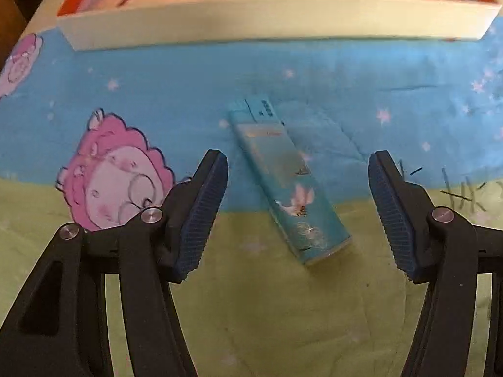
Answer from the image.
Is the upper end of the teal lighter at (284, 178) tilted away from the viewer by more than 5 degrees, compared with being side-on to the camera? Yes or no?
Yes.
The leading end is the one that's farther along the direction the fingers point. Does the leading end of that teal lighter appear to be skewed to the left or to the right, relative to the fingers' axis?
Left.
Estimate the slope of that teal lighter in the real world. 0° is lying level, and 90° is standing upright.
0 degrees.
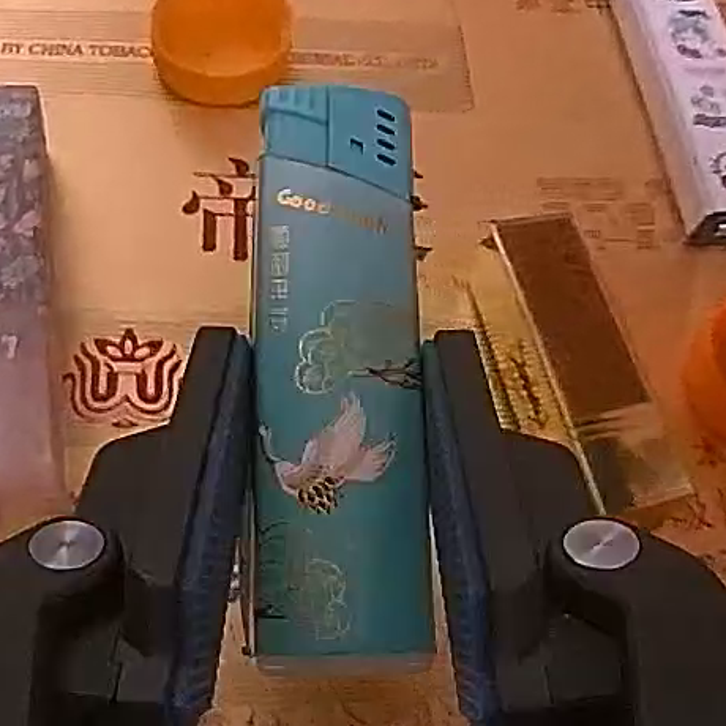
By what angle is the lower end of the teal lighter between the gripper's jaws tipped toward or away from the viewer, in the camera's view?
20 degrees toward.
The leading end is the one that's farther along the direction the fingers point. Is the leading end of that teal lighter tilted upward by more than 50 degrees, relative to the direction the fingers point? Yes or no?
No.
